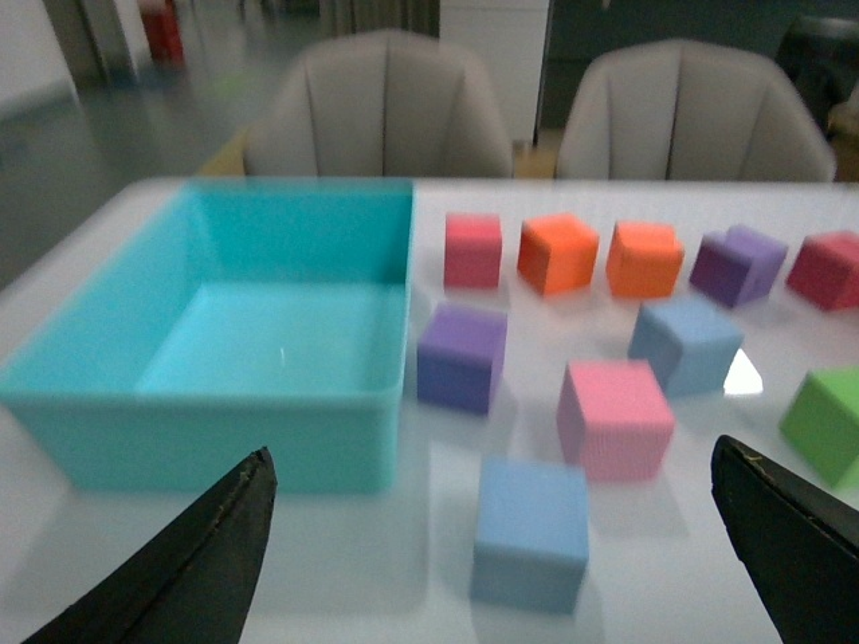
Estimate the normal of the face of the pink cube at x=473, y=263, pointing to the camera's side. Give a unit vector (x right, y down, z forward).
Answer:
x=-0.03, y=0.60, z=-0.80
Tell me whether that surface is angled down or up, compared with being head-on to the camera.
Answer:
Down.
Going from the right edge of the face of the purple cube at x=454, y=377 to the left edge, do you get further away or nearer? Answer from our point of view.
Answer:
Further away.
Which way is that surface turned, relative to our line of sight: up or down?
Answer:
Down.
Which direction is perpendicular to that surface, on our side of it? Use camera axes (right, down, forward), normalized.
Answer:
x=-0.29, y=0.58, z=-0.76
